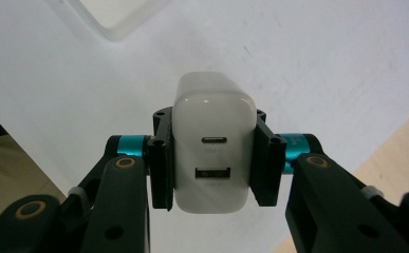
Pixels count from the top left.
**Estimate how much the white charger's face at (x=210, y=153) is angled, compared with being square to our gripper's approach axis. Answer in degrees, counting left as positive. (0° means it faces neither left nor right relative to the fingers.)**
-2

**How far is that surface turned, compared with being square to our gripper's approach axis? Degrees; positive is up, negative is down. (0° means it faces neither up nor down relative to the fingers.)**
1

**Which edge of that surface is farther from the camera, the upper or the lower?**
Lower

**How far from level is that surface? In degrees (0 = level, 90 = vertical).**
19°

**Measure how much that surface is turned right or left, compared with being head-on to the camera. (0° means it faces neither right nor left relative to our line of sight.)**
Right by 9°

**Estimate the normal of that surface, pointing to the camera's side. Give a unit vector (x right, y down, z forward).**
[0.12, 0.29, -0.95]

